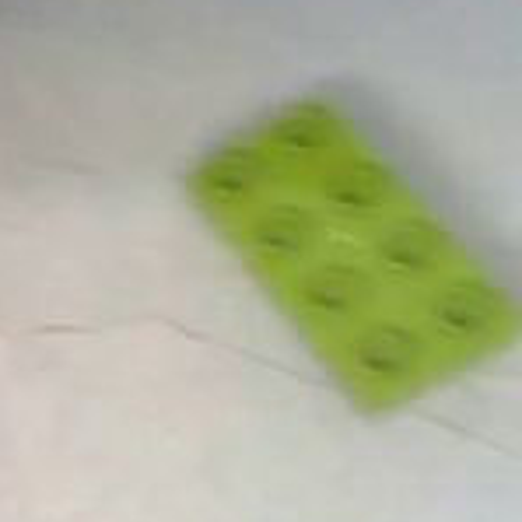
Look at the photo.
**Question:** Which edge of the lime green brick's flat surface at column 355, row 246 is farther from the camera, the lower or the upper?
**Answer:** The upper edge

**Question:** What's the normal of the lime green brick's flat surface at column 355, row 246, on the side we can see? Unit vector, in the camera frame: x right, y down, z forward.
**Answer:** (-0.08, -0.20, -0.98)

